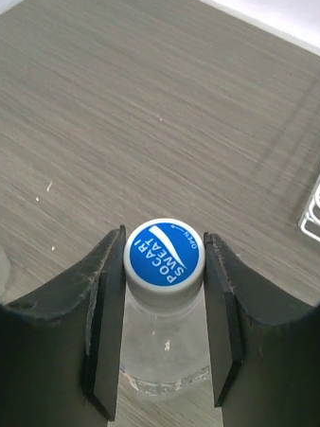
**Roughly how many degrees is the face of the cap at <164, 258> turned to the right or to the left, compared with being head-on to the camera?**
To the right by 3°

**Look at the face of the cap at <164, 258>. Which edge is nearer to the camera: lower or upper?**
The lower edge

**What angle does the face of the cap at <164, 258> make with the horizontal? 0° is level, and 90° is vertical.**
3°

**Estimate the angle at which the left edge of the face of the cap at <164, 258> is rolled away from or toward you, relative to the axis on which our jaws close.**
Toward me by 3°

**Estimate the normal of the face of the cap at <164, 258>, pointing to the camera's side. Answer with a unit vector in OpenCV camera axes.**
[0.03, -0.52, -0.85]

